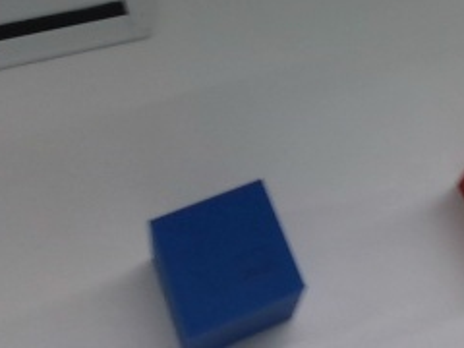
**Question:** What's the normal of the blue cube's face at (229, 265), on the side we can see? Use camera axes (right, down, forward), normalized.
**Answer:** x=-0.04, y=-0.25, z=-0.97

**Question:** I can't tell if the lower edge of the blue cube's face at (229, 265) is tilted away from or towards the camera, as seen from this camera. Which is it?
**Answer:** Towards the camera.

